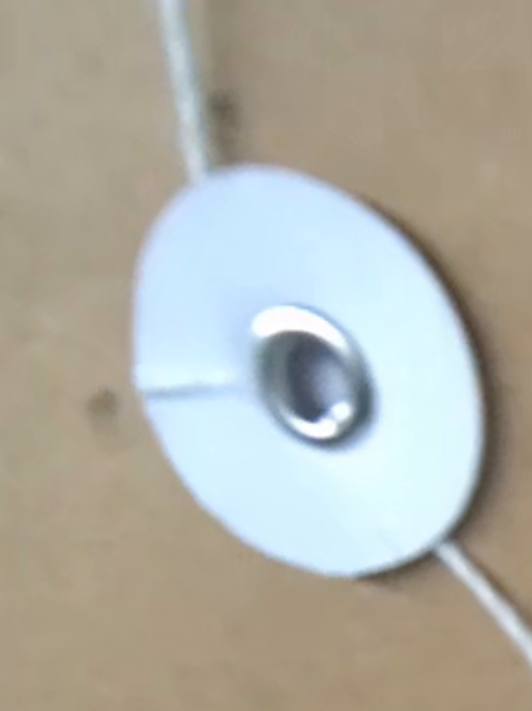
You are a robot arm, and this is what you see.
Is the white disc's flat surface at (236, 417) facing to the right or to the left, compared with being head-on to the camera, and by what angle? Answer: 36 degrees to the left.
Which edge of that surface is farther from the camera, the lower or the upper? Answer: The lower edge.
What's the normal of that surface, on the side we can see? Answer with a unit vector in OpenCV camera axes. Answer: [-0.54, 0.30, -0.78]
